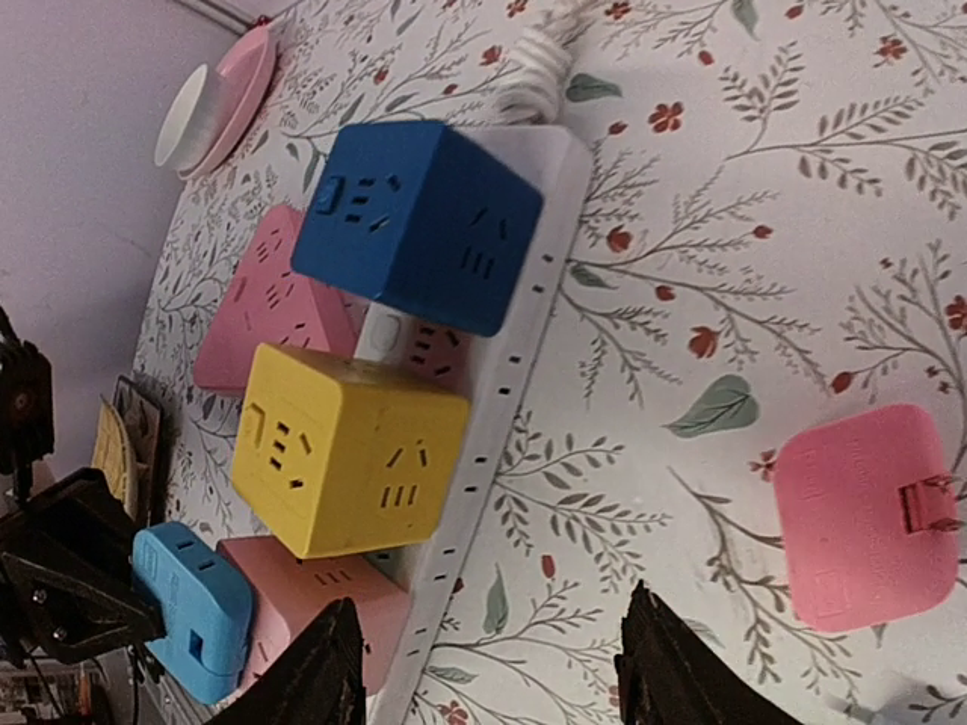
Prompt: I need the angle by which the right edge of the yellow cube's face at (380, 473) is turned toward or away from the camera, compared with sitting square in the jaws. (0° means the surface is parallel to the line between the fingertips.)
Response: away by 45°

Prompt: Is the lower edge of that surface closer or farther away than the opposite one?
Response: farther away

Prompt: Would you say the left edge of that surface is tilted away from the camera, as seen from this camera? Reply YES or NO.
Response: NO

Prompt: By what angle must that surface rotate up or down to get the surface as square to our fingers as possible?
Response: turn it up by 2°

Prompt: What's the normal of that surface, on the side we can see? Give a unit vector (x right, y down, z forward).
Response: [0.71, 0.31, -0.63]

